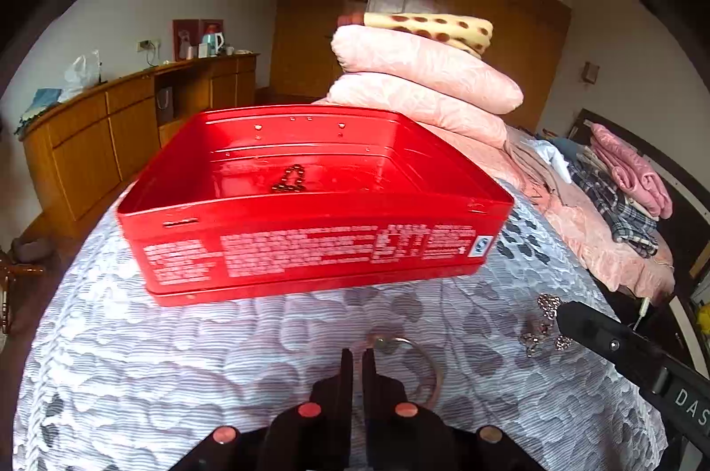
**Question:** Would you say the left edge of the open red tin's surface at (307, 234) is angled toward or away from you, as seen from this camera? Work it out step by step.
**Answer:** Normal (right, down, forward): [0.27, 0.61, -0.74]
Result: Toward.

